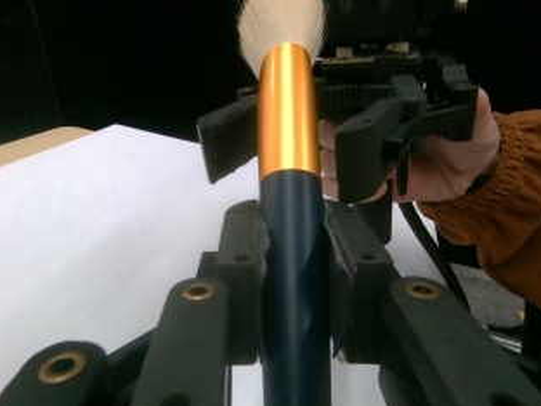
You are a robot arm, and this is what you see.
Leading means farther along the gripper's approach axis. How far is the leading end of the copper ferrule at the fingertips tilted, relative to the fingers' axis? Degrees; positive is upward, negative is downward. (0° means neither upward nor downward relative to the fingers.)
48
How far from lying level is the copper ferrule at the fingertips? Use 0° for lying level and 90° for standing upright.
38 degrees
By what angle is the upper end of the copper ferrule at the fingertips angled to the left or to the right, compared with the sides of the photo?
To the left by 1 degree
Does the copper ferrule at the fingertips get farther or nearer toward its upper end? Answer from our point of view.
Farther
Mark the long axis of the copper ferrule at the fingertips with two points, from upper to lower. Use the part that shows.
<286, 44> and <289, 177>
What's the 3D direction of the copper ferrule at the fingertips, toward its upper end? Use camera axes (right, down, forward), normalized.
x=0.00, y=-0.90, z=0.43
